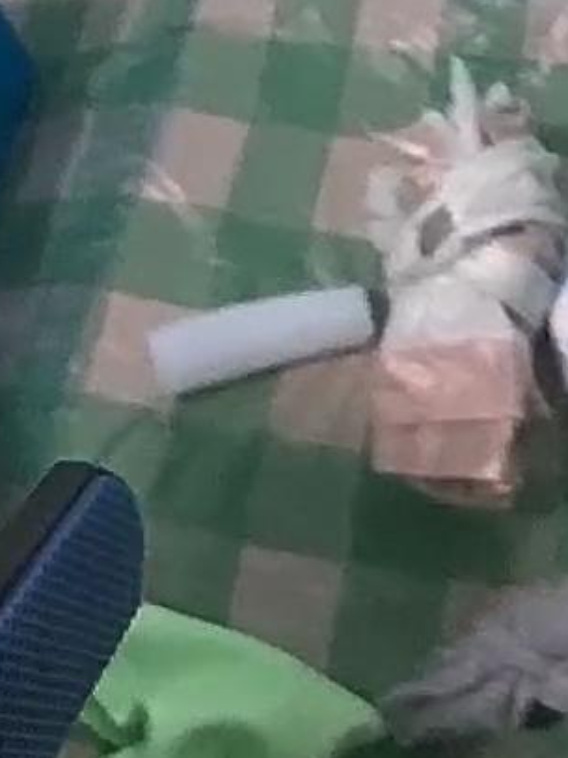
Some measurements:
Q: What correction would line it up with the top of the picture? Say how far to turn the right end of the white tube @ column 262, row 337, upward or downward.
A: Turn it downward by 14°
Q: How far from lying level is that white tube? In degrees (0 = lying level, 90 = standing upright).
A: 7°
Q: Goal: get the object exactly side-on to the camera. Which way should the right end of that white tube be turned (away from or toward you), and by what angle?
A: Turn it away from me by 3°
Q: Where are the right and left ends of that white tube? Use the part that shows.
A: column 373, row 308 and column 152, row 364
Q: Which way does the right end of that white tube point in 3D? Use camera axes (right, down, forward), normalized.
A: (0.97, -0.25, -0.04)
